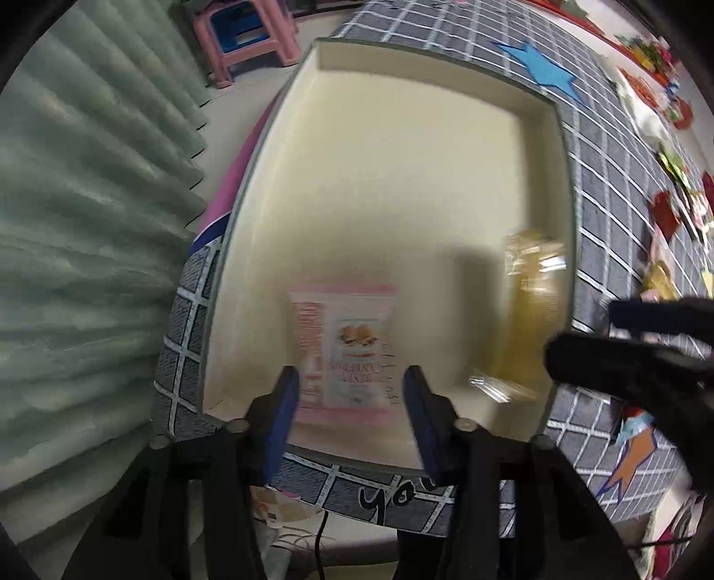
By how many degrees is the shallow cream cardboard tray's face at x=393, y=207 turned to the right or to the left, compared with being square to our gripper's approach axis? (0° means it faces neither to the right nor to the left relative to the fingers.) 4° left.
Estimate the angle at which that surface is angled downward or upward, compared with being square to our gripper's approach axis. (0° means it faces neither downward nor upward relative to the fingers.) 18° up.
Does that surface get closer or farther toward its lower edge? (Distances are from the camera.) Closer.
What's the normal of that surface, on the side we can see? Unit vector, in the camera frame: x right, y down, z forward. (-0.04, -0.09, -1.00)
